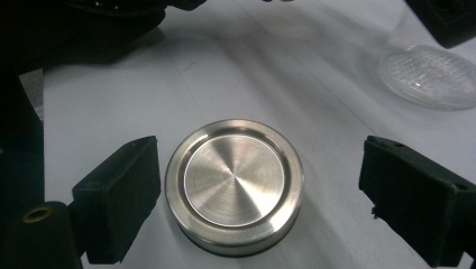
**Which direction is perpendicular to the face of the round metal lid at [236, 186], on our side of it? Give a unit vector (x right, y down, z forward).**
x=-0.06, y=-0.56, z=-0.83

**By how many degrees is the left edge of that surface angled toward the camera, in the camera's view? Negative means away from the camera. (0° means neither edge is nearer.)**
-4

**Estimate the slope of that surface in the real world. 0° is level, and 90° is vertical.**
1 degree.

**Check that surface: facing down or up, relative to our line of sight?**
Up.

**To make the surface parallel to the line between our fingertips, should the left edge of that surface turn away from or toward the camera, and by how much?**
Turn it 4 degrees toward the camera.

